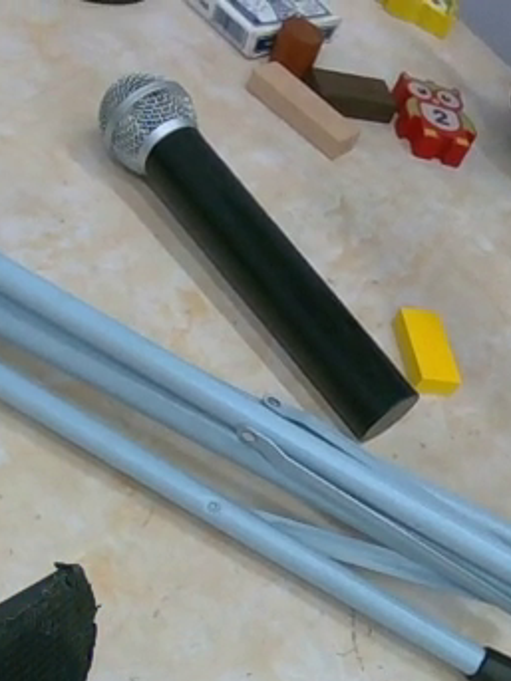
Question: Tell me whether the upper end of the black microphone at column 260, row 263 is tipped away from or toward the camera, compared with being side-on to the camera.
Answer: Away

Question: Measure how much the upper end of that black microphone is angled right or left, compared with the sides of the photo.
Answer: 40 deg left

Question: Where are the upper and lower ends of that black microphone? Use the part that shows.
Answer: column 112, row 85 and column 393, row 422

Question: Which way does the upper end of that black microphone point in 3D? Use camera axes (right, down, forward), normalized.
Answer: x=-0.59, y=-0.73, z=0.34

